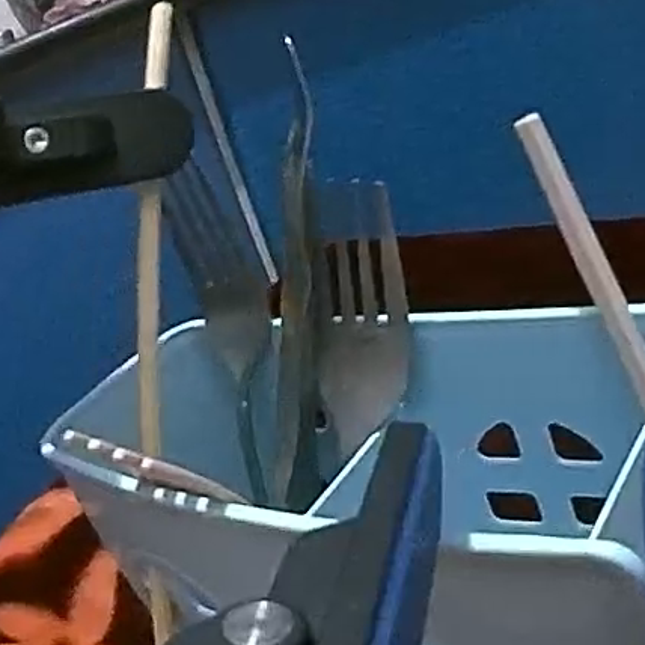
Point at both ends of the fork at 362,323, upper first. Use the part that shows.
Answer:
365,181 and 362,464
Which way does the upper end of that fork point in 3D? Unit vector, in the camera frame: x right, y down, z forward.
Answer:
x=0.00, y=-0.90, z=-0.43
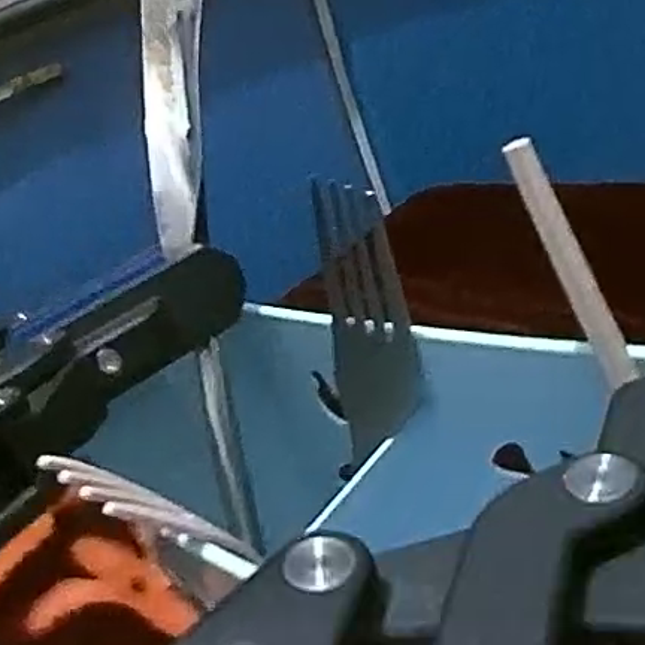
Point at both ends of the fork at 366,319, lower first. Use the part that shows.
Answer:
393,460 and 347,178
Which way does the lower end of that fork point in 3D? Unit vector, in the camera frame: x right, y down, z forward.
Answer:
x=0.14, y=0.89, z=0.42
